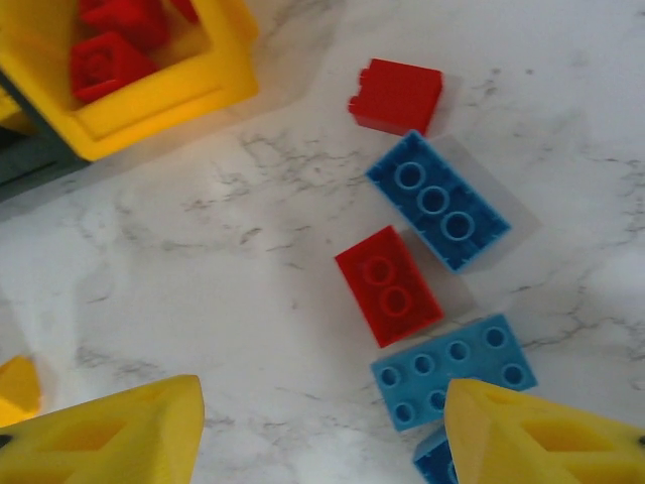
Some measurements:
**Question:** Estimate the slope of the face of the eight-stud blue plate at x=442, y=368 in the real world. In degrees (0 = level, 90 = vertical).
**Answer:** 1 degree

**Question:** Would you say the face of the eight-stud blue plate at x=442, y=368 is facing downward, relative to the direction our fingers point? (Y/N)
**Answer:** N

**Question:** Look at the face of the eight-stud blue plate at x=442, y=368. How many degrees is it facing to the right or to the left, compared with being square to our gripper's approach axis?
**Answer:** to the left by 21 degrees

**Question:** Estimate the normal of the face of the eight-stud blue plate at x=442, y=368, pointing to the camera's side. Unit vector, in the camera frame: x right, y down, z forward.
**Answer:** (-0.32, -0.11, -0.94)

